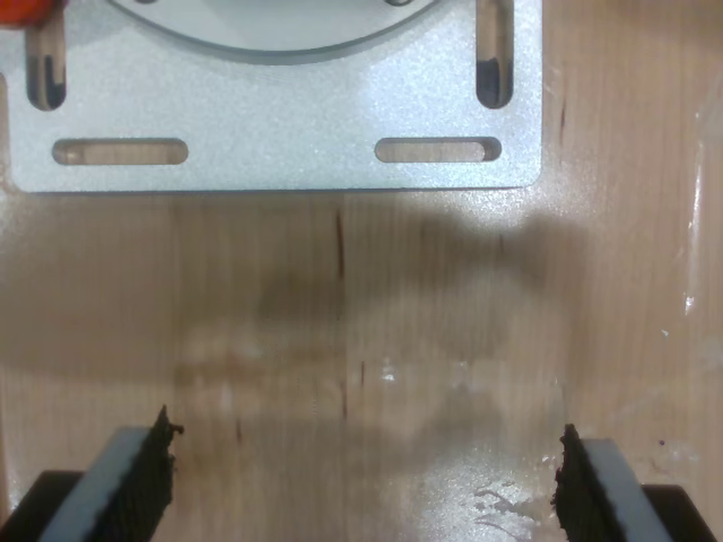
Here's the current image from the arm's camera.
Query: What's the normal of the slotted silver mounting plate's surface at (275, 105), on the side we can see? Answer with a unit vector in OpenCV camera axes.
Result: x=0.02, y=0.11, z=-0.99
